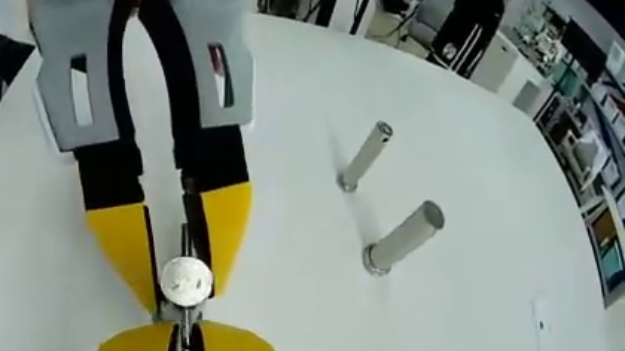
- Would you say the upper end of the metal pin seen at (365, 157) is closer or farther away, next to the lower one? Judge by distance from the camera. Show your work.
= Ends: upper (387, 124); lower (342, 189)
Axis, lower to upper (right, down, forward): [0.40, -0.61, -0.69]
Result: Closer
